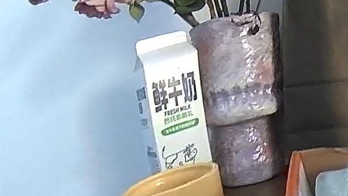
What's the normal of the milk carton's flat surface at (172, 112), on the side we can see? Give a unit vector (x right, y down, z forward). x=0.28, y=-0.06, z=-0.96
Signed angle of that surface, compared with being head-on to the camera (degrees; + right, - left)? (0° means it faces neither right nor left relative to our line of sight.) 16
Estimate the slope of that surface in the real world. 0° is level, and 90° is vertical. 89°
